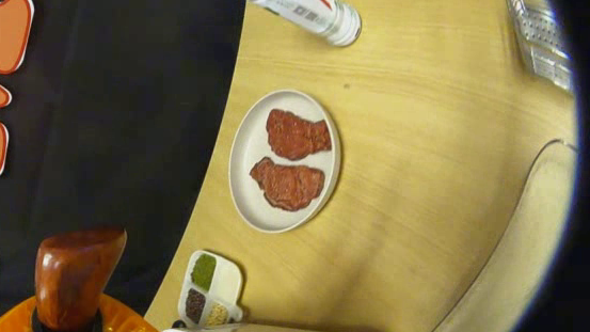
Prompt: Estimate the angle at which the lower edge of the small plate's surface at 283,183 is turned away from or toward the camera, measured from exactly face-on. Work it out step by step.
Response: Normal (right, down, forward): [-0.69, -0.08, -0.72]
Result: 5 deg toward

